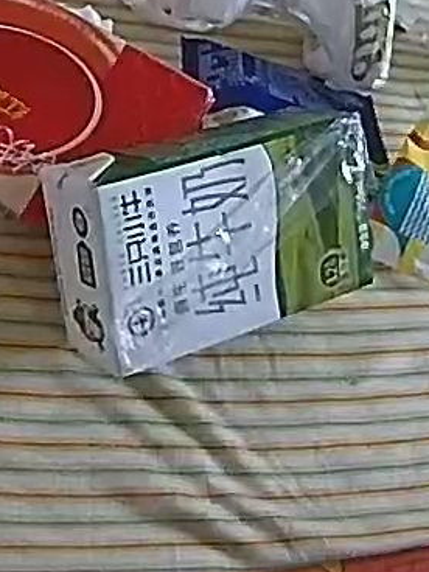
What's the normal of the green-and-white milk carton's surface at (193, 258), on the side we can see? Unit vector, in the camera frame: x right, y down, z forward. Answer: (0.53, 0.16, -0.83)
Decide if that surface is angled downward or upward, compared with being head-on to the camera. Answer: down
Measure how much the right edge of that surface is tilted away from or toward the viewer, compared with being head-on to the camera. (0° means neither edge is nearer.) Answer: 31 degrees away
